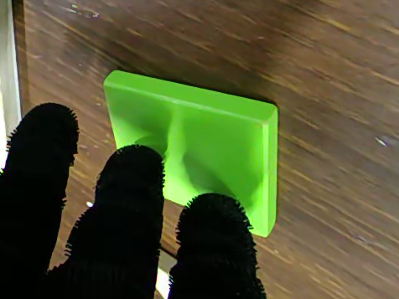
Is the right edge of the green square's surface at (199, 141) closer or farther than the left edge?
Closer.

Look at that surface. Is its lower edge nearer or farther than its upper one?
Farther.

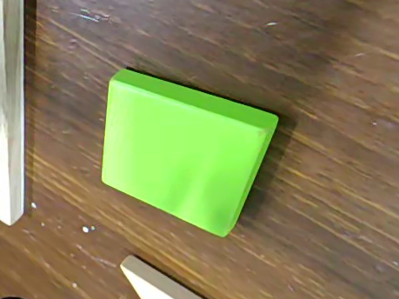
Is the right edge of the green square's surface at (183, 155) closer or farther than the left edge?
Closer.

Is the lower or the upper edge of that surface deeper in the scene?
Lower.

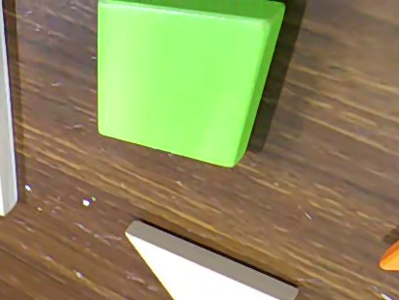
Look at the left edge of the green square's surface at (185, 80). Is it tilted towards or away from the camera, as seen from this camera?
Away.

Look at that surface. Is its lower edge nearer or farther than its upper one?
Farther.

